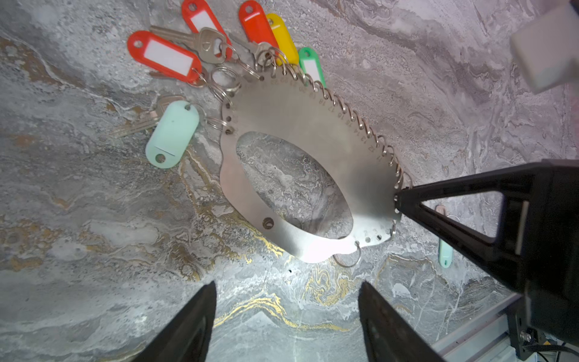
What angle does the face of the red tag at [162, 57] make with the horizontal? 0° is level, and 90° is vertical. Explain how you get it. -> Normal (right, down, forward): x=0.37, y=-0.03, z=-0.93
Up: x=0.38, y=-0.05, z=-0.92
Result: 1°
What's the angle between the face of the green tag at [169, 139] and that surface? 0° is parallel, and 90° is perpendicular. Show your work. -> Normal (right, down, forward): x=0.35, y=0.02, z=-0.94
Other normal: x=0.37, y=-0.03, z=-0.93
Result: 3°
